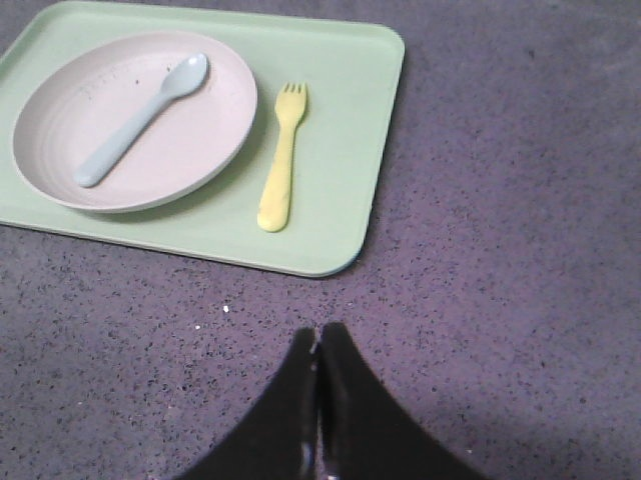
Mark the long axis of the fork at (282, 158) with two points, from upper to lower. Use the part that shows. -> (294, 81) and (271, 231)
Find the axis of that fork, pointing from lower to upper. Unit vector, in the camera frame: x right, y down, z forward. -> x=0.08, y=-0.85, z=0.52
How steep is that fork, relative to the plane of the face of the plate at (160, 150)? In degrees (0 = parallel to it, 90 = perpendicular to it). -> 1 deg
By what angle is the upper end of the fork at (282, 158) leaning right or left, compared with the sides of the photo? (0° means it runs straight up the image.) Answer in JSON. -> {"direction": "right", "degrees": 9}
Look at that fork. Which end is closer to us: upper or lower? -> the lower end
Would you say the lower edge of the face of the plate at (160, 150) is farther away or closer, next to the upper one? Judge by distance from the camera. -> closer
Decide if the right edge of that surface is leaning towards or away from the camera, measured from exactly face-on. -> towards
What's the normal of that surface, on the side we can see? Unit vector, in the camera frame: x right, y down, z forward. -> x=-0.07, y=-0.54, z=-0.84
